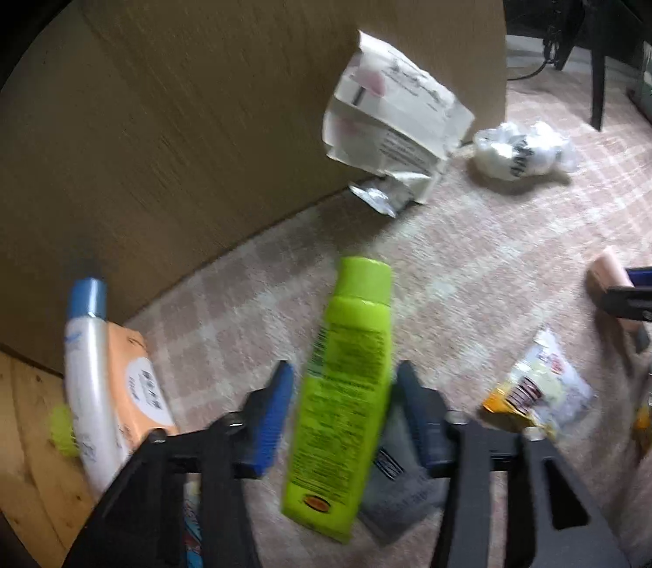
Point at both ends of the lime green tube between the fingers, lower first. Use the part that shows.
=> 315,537 and 366,258
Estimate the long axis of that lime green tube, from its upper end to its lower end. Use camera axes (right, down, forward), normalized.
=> x=-0.19, y=0.96, z=-0.21
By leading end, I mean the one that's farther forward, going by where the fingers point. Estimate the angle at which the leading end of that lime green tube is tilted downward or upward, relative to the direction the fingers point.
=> 65 deg up.
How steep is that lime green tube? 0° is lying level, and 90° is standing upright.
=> 3 deg.
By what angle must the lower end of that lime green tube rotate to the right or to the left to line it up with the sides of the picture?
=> Turn it 10 deg right.
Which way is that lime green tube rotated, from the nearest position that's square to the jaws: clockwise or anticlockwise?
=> Clockwise.
